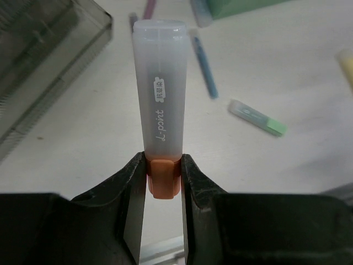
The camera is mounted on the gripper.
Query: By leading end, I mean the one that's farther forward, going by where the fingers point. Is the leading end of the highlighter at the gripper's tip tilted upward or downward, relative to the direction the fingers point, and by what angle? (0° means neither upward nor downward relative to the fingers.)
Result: 74 degrees up
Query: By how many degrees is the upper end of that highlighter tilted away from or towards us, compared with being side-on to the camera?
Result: 34 degrees towards
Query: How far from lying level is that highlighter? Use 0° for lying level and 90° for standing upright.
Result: 30 degrees
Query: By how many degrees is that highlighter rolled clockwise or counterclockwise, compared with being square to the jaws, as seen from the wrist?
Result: 0 degrees
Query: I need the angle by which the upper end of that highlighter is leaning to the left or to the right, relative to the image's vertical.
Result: 2 degrees left
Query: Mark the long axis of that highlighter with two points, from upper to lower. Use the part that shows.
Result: 159,19 and 166,198
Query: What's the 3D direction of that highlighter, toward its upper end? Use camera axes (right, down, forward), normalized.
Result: x=0.00, y=-0.83, z=-0.56
